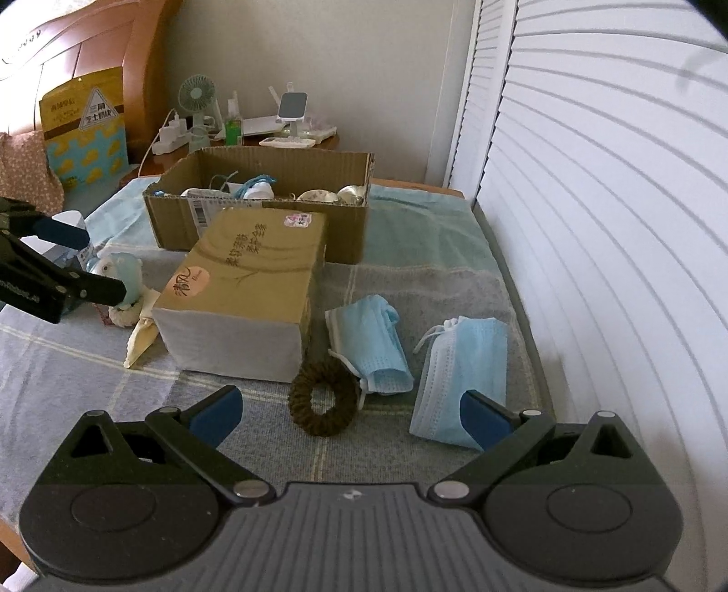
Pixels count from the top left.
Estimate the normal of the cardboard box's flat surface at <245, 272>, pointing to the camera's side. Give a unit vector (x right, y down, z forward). x=0.11, y=-0.74, z=-0.67
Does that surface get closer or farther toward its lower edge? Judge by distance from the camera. closer
